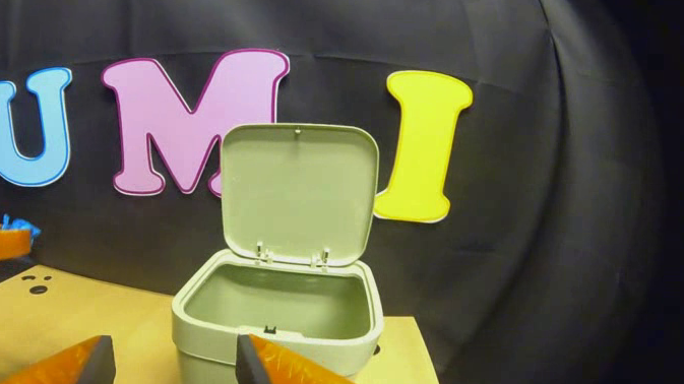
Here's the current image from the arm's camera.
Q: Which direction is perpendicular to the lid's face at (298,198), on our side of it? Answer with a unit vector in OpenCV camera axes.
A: x=0.06, y=0.27, z=-0.96
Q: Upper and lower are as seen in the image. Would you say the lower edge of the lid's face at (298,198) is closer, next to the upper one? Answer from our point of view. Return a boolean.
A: False
